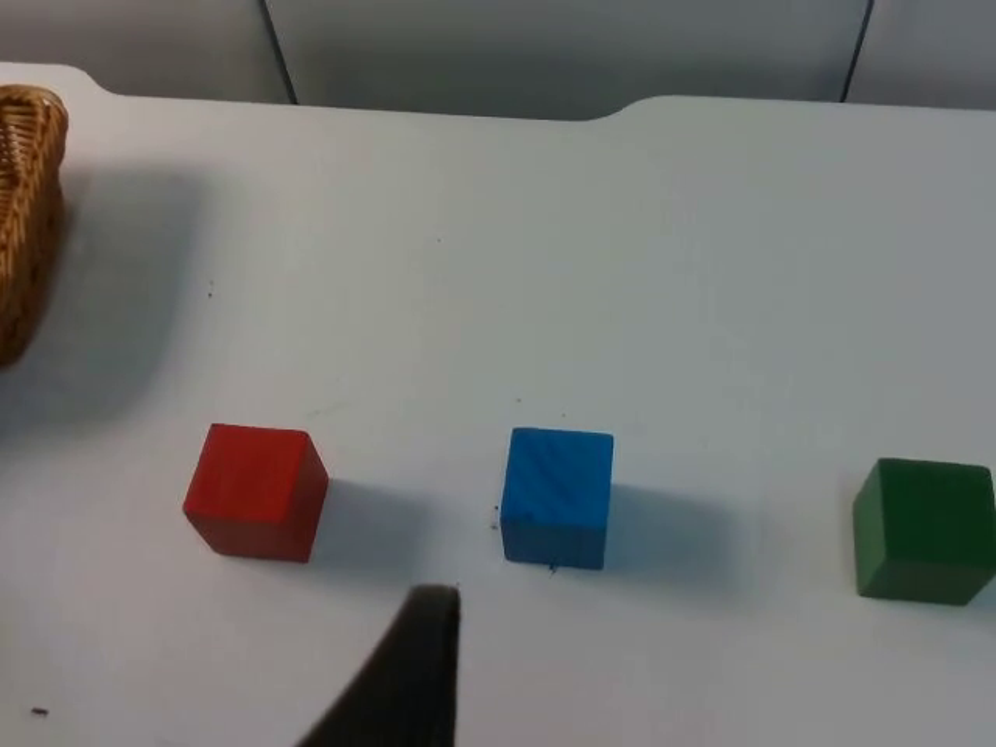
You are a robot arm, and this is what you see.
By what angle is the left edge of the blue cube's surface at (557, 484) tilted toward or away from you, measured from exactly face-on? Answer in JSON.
{"direction": "away", "degrees": 1}
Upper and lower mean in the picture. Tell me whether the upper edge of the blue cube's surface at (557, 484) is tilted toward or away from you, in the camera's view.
away
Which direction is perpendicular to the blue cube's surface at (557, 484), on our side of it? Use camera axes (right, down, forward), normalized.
x=-0.07, y=-0.56, z=-0.83
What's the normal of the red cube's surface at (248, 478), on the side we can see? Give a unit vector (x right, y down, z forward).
x=-0.06, y=-0.56, z=-0.82
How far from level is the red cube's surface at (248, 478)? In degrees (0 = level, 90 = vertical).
1°
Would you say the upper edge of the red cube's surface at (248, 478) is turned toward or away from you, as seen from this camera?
away
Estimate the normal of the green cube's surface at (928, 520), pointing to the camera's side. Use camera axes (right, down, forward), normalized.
x=-0.08, y=-0.55, z=-0.83
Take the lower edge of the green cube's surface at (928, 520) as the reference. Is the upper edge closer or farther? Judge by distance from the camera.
farther
